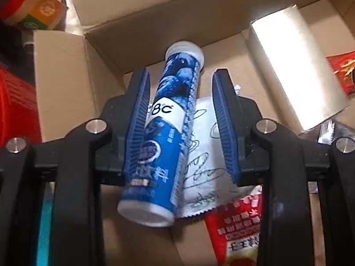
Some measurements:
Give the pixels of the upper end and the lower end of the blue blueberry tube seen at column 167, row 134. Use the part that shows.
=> column 186, row 41 and column 147, row 226
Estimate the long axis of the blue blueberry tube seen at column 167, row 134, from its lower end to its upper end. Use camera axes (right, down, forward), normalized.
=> x=0.14, y=-0.78, z=0.61
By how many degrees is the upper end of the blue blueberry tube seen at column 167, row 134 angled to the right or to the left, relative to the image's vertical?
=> right by 12 degrees
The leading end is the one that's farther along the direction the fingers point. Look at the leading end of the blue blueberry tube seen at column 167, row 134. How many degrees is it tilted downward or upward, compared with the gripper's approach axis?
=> up by 10 degrees
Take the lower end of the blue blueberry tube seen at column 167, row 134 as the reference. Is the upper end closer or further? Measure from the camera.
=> further
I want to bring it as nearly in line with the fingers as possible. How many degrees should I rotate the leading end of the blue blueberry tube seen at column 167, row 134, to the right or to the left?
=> turn it left by 8 degrees
